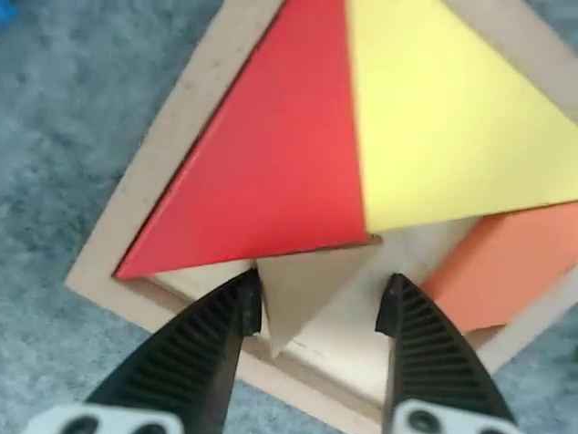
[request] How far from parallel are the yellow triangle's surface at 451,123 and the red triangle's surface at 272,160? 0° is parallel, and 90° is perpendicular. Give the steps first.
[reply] Normal (right, down, forward): (0.04, 0.41, -0.91)
Other normal: (0.05, 0.41, -0.91)
Result: 1°.
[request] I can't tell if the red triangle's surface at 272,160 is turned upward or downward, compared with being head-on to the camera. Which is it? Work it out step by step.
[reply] Normal (right, down, forward): (0.05, 0.41, -0.91)
Result: Down.
